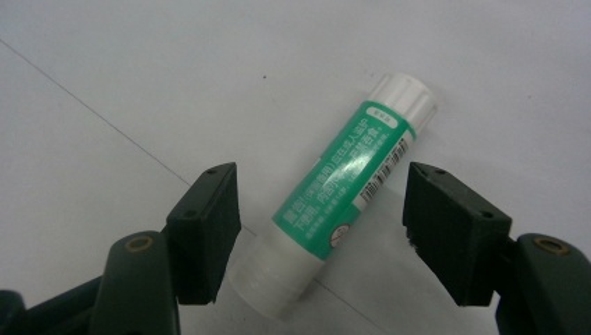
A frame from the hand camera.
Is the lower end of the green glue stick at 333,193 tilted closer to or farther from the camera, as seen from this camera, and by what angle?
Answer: 6° closer to the camera.
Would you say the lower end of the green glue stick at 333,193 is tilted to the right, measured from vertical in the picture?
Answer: No.
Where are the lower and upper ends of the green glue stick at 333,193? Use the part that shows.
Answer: 249,304 and 418,80
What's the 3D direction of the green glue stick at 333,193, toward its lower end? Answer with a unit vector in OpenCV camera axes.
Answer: [-0.61, 0.79, -0.07]
